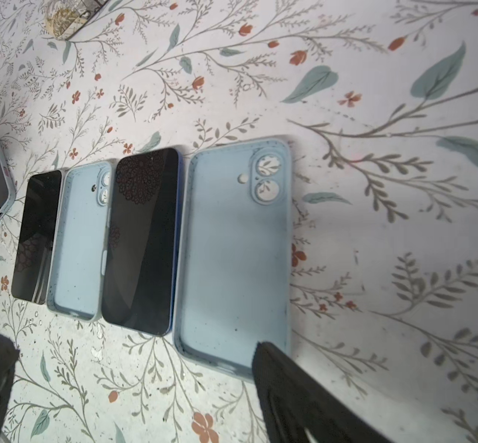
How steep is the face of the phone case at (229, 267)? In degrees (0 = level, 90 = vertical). 1 degree
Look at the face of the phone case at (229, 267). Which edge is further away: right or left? the left edge
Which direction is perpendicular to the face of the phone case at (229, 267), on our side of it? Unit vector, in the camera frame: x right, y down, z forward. (-0.20, -0.20, -0.96)
